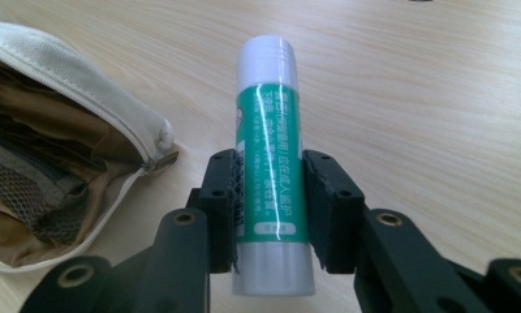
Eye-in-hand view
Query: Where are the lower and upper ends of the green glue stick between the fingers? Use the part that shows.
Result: (277, 295) and (263, 35)
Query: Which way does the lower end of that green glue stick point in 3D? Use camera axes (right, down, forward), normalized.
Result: [0.03, 0.90, -0.43]
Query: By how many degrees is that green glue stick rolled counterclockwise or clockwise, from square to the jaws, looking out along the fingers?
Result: 1° counterclockwise.
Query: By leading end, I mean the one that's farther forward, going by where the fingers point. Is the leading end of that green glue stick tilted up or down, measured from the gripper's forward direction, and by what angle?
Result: 47° up.
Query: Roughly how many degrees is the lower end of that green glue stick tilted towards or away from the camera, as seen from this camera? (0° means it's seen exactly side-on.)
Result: 29° towards.
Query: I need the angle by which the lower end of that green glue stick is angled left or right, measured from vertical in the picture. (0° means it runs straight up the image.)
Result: 3° right.
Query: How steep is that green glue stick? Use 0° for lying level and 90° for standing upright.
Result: 8°.
